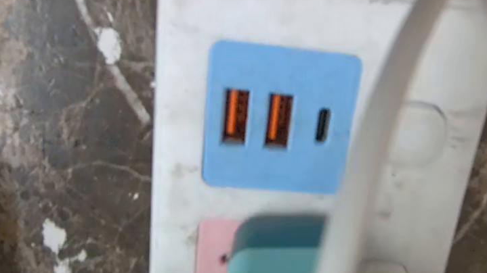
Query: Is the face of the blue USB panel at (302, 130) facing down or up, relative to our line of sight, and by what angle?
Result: down by 26°
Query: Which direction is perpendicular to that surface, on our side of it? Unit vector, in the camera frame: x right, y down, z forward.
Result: x=-0.04, y=0.44, z=-0.90
